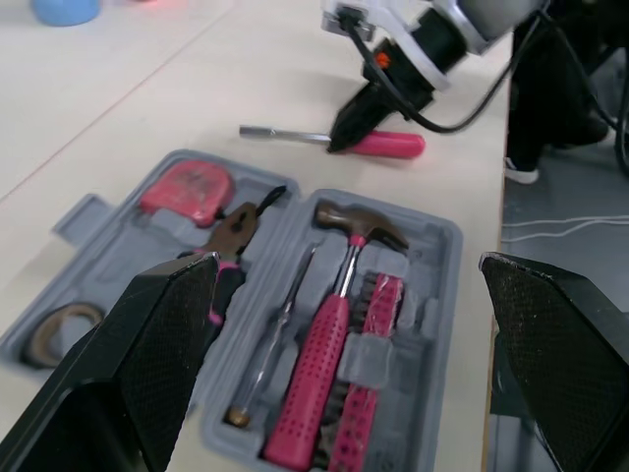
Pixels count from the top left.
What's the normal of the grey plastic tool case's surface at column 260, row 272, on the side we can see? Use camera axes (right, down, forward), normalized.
(0.07, -0.63, -0.77)
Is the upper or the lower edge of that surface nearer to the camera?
the lower edge
